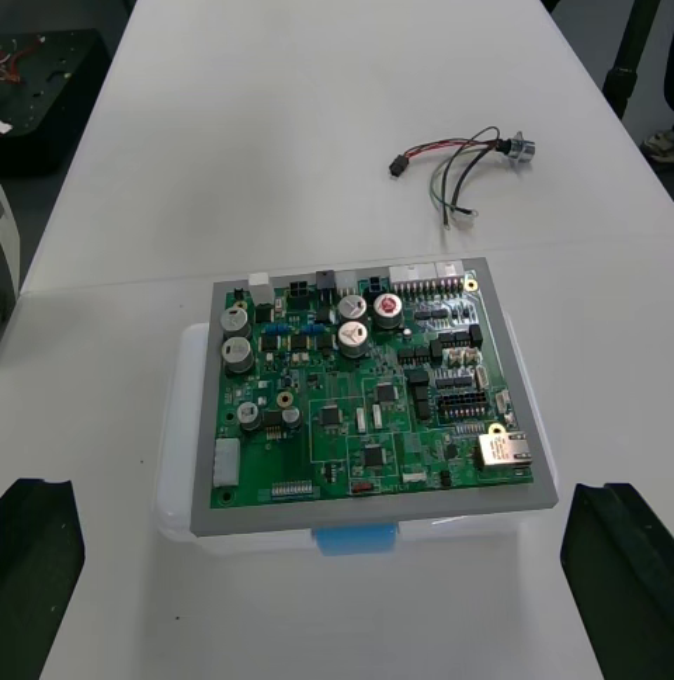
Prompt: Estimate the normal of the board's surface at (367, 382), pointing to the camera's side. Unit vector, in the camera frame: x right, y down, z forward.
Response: (-0.07, -0.47, -0.88)

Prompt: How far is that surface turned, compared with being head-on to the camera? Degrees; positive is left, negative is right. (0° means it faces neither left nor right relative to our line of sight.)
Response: 2

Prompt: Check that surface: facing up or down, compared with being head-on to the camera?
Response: up

